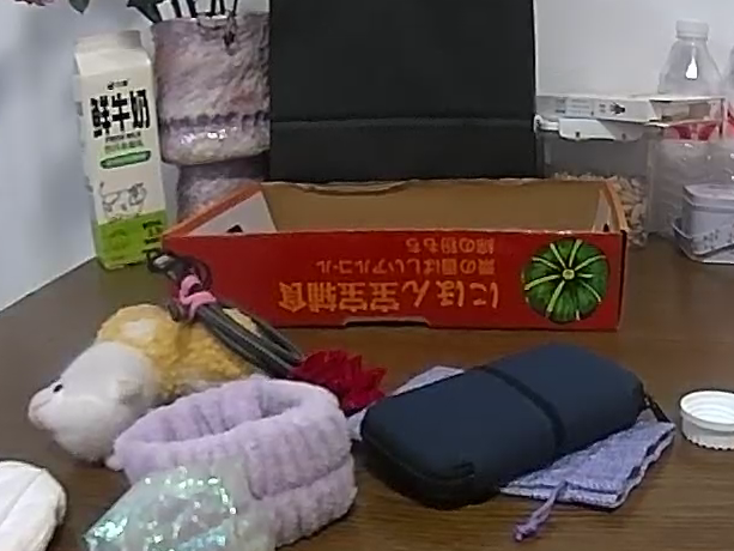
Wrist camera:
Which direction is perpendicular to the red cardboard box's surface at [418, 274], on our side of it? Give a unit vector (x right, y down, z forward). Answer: (-0.19, 0.30, -0.94)
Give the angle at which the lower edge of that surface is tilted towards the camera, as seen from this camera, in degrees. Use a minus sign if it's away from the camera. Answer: -17
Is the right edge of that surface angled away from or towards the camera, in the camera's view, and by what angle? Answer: towards by 8 degrees
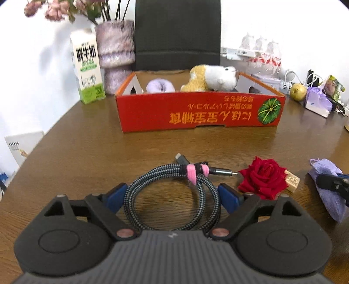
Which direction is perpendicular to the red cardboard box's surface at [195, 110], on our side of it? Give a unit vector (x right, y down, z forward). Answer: (0.10, 0.60, -0.79)
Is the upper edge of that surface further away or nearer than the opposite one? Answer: nearer
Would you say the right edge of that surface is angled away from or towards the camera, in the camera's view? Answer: away
